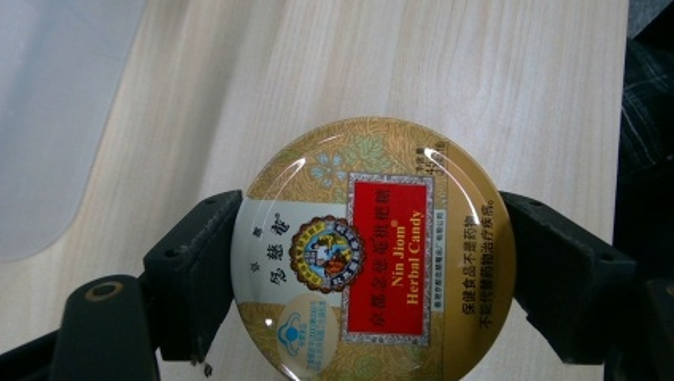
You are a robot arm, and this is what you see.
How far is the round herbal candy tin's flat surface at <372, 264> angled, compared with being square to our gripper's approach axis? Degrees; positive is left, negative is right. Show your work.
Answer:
Normal (right, down, forward): (-0.01, -0.08, -1.00)
Fingers: (0.00, -0.30, 0.95)
Result: 1
